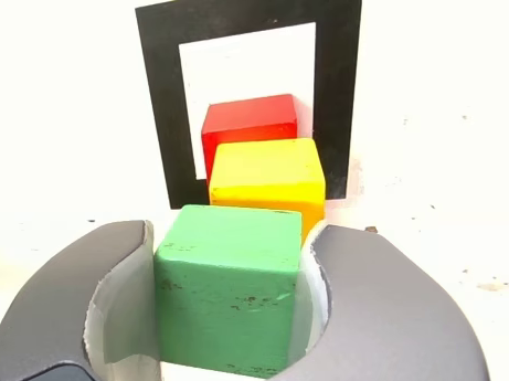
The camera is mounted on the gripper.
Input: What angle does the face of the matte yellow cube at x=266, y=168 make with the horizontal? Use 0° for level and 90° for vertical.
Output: 89°
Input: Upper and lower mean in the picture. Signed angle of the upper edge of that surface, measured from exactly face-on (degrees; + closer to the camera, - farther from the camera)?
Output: -65
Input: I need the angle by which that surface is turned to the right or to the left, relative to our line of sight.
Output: Left by 7°
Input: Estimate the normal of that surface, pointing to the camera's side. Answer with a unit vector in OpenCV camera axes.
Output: x=-0.06, y=-0.88, z=-0.47
